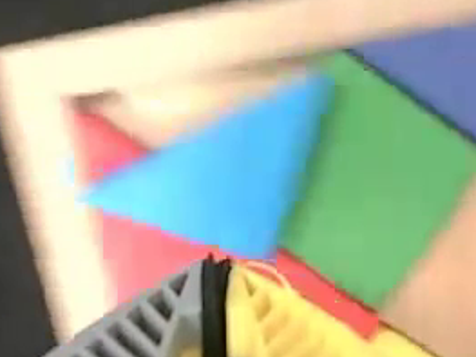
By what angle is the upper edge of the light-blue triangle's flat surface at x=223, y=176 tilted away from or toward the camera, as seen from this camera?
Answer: Toward the camera by 7°
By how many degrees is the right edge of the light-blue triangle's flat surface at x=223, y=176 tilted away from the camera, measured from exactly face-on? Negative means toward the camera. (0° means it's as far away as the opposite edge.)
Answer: 0
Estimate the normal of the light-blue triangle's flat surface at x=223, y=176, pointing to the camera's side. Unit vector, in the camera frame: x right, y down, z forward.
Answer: x=0.01, y=0.13, z=-0.99
